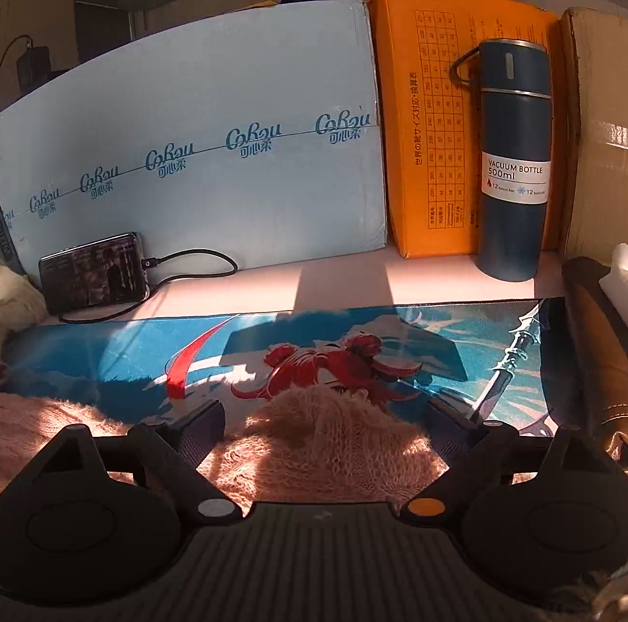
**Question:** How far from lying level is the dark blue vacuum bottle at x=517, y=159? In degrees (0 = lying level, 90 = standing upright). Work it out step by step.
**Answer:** Ends: upper x=510, y=39; lower x=508, y=281
Axis, lower to upper (right, down, forward): [-0.15, -0.83, -0.53]
Up: [-0.12, -0.84, -0.53]
Result: 88°

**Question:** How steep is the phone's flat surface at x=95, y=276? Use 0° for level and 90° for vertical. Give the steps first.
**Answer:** Normal (right, down, forward): [-0.04, 0.23, -0.97]
Up: [-0.12, -0.84, -0.53]
Result: 71°

